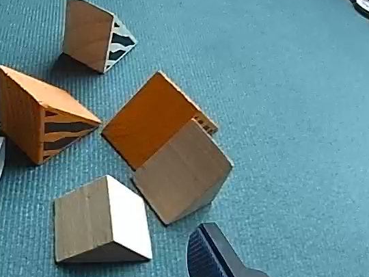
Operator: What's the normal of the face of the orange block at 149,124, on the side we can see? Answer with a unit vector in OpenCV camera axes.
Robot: x=-0.28, y=-0.20, z=-0.94
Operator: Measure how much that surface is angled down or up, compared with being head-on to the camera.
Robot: Up by 14 degrees.
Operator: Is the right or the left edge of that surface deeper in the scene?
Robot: The left edge.
